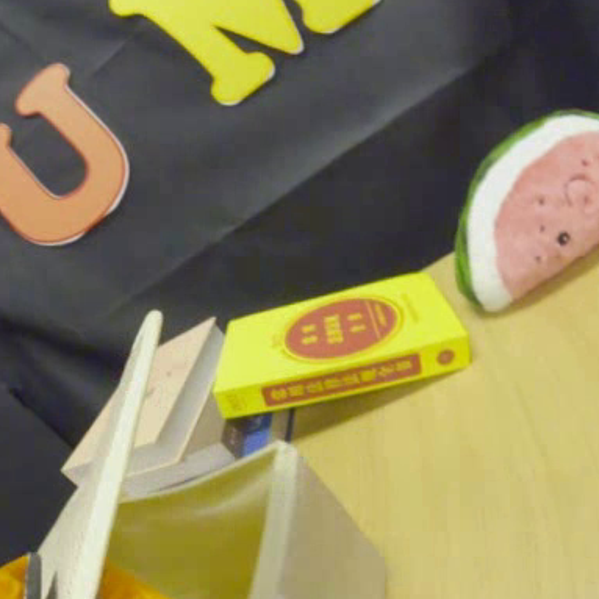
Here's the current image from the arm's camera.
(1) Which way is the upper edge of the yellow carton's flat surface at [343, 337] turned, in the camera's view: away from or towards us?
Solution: Away from us.
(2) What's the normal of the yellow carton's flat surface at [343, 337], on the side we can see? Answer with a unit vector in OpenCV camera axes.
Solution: (-0.28, -0.84, -0.46)
